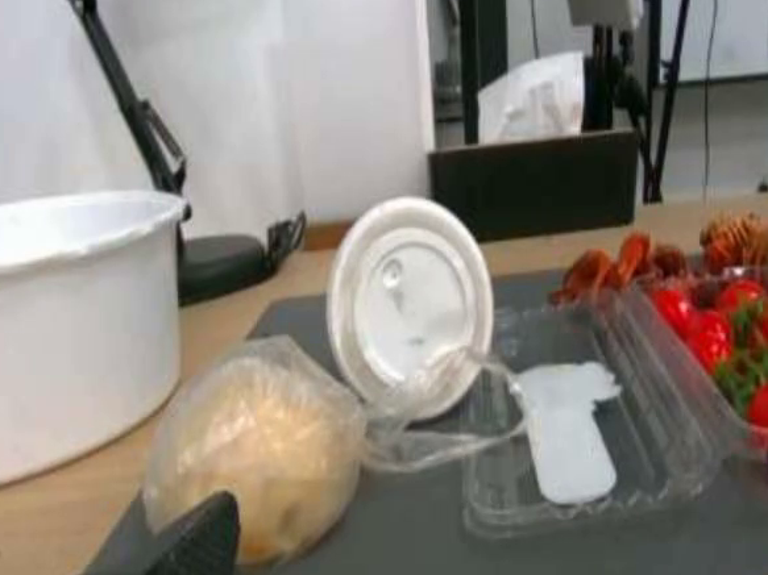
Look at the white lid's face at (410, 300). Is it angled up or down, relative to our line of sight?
up
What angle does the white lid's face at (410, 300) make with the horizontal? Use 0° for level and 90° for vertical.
66 degrees
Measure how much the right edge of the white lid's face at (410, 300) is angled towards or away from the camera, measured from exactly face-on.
8 degrees away from the camera
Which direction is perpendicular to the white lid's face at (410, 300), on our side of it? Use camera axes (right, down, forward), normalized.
(0.09, -0.16, -0.98)
